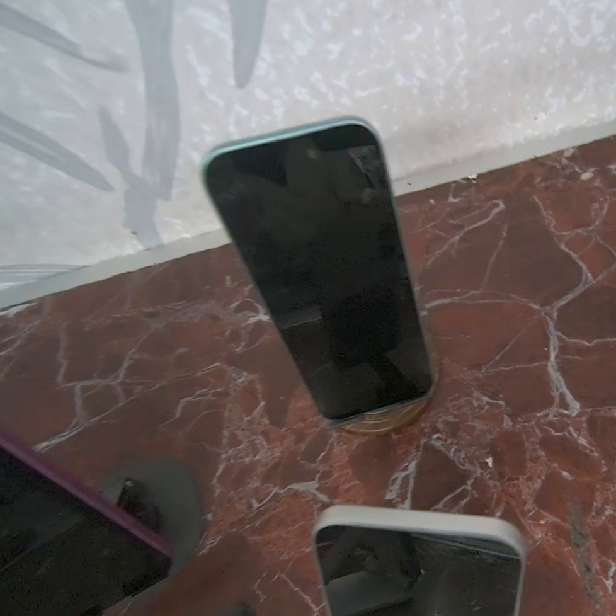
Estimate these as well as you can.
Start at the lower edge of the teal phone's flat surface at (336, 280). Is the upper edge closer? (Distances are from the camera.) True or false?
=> true
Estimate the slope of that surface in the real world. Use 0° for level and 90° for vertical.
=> 68 deg
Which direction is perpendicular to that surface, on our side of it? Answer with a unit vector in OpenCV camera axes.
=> x=-0.01, y=0.54, z=-0.84
